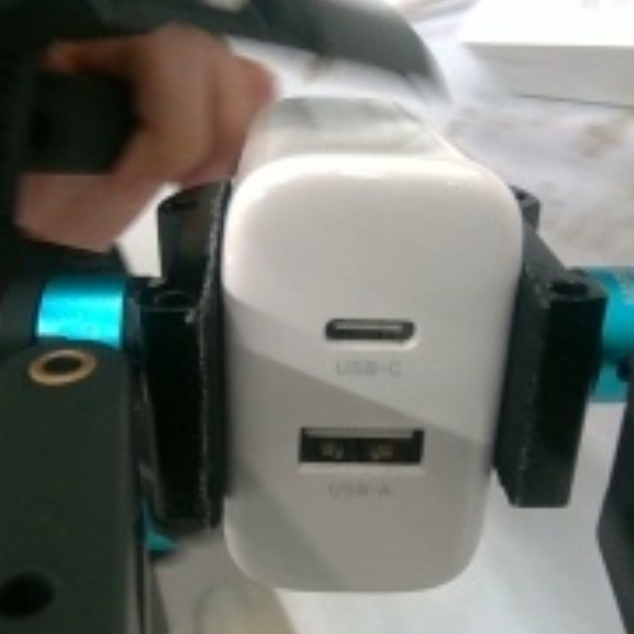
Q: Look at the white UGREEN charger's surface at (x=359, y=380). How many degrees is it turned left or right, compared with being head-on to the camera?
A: right by 5°
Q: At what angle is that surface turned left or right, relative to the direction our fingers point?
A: left by 1°
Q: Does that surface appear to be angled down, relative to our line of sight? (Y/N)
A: Y
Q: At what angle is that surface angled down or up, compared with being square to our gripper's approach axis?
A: down by 1°
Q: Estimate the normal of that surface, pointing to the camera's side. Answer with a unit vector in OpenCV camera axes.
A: [0.04, 0.37, -0.93]
